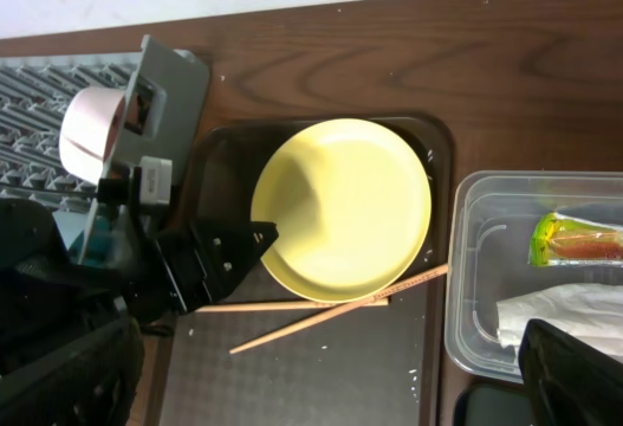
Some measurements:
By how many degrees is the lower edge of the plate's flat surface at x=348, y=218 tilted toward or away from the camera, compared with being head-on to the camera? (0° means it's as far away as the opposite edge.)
Toward the camera by 12°
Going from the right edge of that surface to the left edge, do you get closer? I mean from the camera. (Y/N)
N
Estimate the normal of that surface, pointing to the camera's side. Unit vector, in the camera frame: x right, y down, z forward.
(-0.37, -0.22, -0.90)
